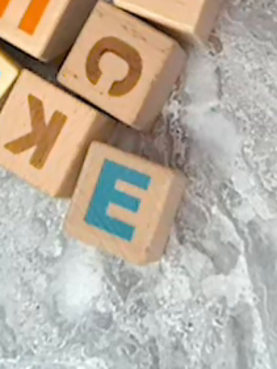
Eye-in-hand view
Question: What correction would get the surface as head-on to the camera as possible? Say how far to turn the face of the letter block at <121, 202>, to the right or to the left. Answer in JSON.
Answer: {"turn": "right", "degrees": 12}

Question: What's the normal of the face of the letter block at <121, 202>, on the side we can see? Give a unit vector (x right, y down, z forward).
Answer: x=-0.19, y=-0.02, z=-0.98

